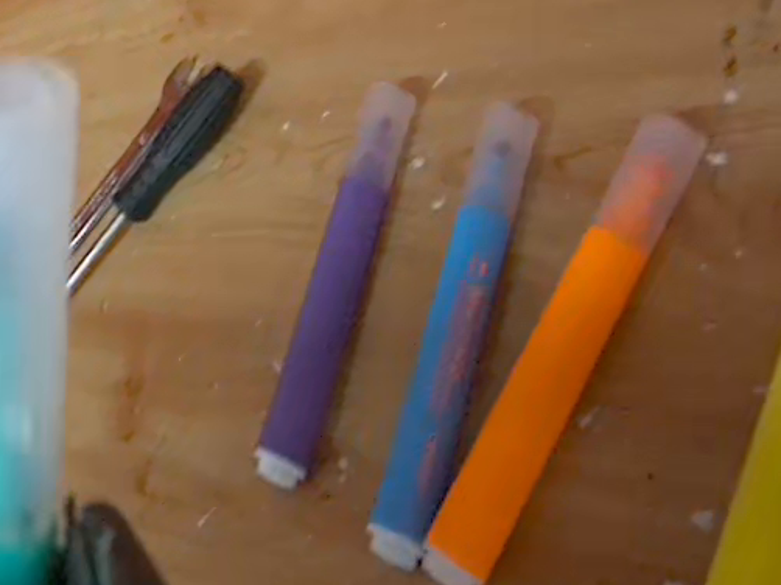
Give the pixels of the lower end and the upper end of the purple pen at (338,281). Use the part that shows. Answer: (277,487) and (396,85)
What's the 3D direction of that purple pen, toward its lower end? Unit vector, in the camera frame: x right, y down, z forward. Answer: [-0.30, 0.90, -0.32]
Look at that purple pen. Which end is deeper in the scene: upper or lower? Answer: upper
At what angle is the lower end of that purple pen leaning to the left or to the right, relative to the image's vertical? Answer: 16 degrees left
